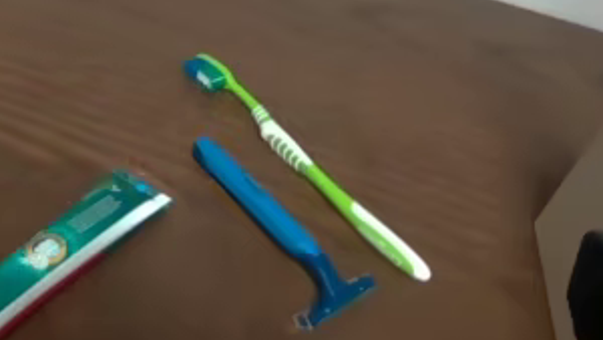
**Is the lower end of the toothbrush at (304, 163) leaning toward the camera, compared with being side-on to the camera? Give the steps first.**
Ends: lower (422, 283); upper (196, 52)
Axis, upper to lower (right, down, forward): [0.64, 0.65, -0.42]
Result: Yes

